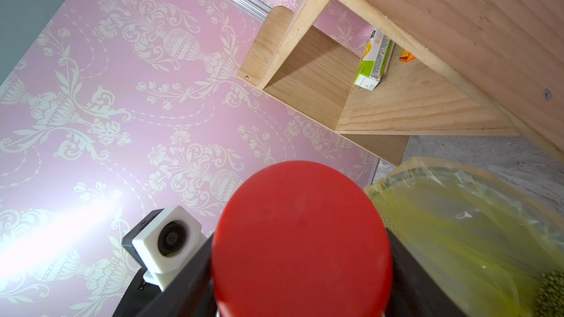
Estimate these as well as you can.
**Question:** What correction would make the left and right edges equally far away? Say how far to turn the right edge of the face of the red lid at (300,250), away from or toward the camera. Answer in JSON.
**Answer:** {"turn": "toward", "degrees": 5}

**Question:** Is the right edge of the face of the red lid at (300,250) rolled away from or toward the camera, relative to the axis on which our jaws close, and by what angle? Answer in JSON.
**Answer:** {"direction": "away", "degrees": 4}

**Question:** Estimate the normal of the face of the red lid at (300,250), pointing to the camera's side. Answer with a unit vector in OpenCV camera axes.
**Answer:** x=0.01, y=-0.45, z=-0.89

